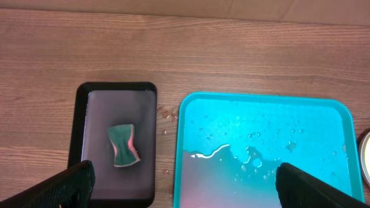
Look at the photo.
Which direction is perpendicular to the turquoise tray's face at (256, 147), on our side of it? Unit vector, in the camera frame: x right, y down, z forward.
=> x=0.00, y=-0.22, z=-0.98
